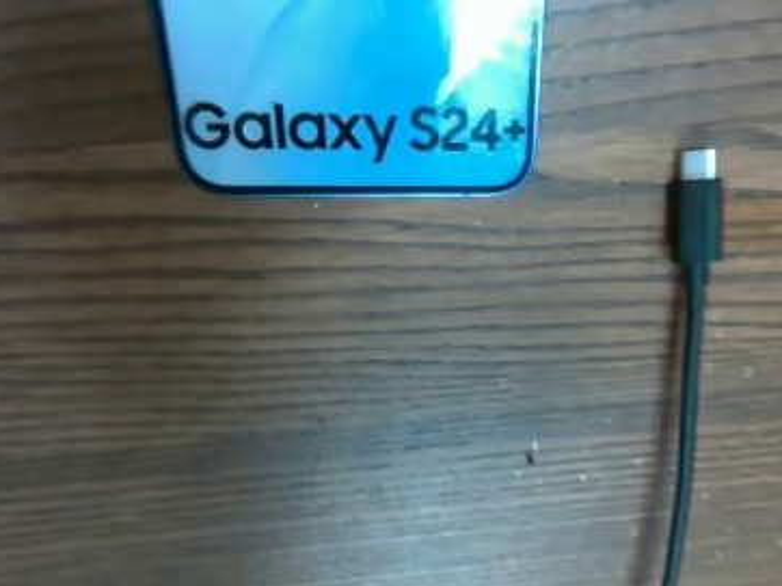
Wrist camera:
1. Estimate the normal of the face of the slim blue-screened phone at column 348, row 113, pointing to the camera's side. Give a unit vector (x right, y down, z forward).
x=0.01, y=0.34, z=-0.94
